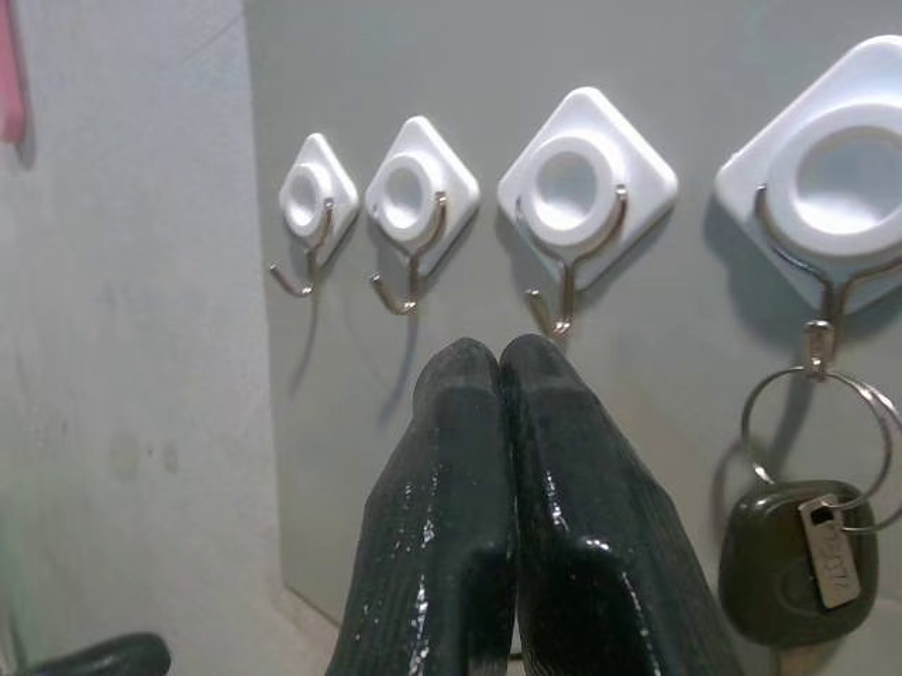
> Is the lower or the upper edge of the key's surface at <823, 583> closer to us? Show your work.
Normal (right, down, forward): (-0.31, 0.19, -0.93)
Result: The upper edge.
